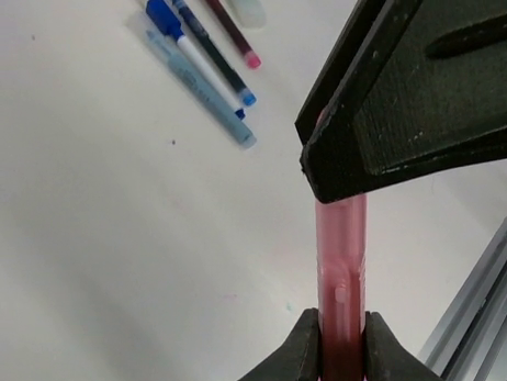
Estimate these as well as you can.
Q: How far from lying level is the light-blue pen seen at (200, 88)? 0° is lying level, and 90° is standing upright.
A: 2°
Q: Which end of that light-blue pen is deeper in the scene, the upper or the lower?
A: the upper end
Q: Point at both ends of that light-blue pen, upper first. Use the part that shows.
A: (138, 21) and (253, 145)
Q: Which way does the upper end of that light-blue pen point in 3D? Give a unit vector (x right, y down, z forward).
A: [-0.67, -0.72, 0.19]
